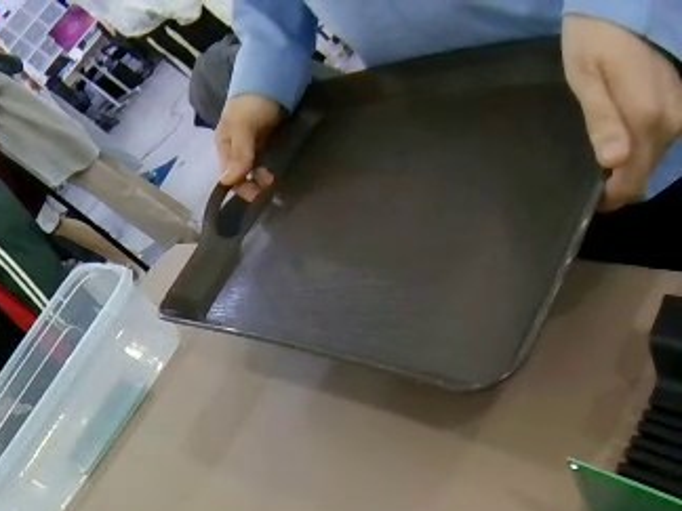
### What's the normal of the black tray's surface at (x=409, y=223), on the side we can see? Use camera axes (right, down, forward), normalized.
x=-0.62, y=-0.61, z=-0.49

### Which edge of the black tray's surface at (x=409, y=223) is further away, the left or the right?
Left.

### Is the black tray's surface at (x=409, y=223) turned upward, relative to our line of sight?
Yes.

